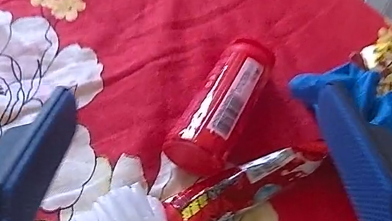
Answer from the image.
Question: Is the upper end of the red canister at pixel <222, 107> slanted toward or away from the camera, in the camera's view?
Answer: away

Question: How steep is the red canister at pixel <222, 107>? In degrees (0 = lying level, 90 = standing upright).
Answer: 3°

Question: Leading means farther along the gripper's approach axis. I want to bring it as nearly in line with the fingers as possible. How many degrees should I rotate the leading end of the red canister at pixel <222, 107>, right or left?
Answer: turn it left by 31°

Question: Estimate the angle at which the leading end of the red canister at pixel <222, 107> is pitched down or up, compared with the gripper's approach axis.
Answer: up by 23°

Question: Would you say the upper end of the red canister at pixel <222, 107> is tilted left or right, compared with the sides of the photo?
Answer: right

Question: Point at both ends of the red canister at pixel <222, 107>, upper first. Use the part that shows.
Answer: <259, 42> and <183, 170>

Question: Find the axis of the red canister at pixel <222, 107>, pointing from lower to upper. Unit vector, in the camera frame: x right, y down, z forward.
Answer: x=0.47, y=-0.72, z=0.51

